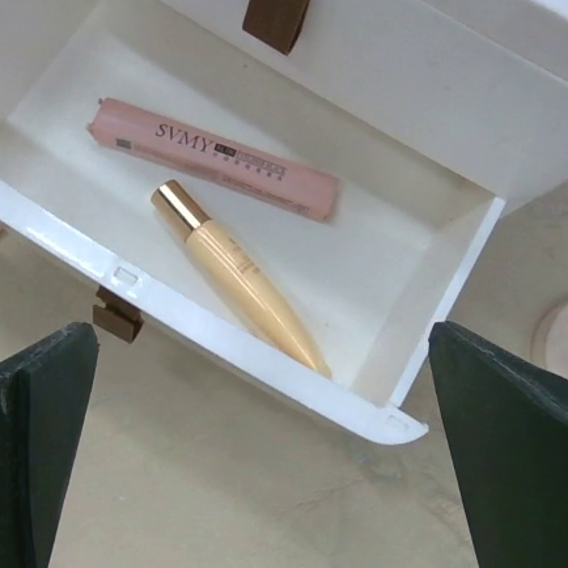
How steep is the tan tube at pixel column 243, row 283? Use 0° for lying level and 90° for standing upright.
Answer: 0 degrees.
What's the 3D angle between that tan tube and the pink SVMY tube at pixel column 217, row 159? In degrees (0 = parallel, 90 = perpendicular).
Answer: 29 degrees.
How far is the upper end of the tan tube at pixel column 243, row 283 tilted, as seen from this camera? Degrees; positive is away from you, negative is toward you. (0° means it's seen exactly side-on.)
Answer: 6
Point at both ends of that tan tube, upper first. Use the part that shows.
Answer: column 159, row 188 and column 328, row 378
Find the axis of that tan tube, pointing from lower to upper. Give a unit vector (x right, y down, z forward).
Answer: (-0.67, -0.74, 0.05)
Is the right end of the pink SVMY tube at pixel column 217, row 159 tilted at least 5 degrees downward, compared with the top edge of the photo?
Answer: Yep.
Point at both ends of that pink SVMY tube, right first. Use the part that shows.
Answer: column 336, row 201 and column 92, row 114
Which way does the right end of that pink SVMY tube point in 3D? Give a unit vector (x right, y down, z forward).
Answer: (0.94, 0.33, 0.07)
